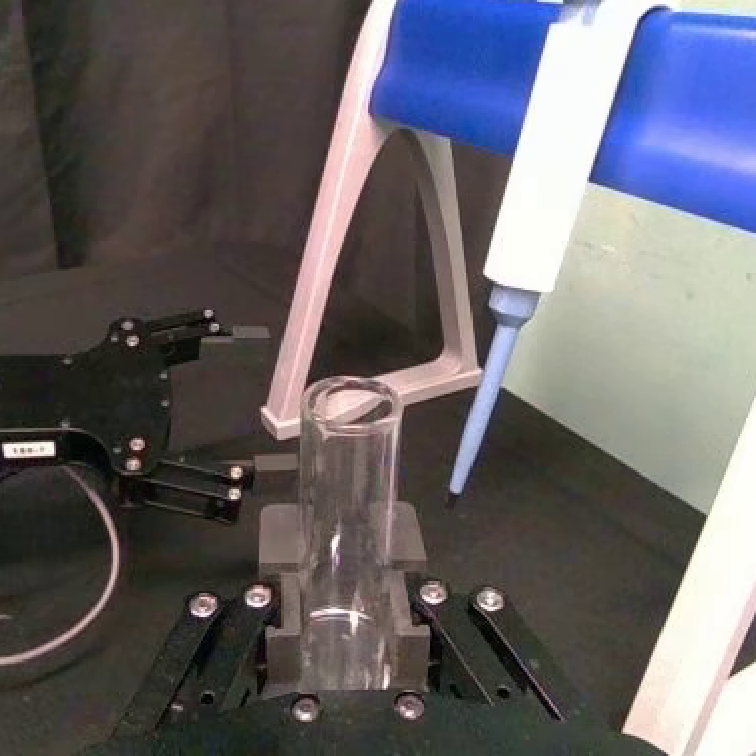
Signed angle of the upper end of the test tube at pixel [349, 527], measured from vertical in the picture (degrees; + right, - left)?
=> 1
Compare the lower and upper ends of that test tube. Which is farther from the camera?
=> Lower.
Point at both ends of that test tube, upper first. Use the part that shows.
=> [353, 377] and [344, 693]
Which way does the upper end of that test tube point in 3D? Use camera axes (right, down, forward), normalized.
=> x=0.04, y=-0.94, z=-0.34
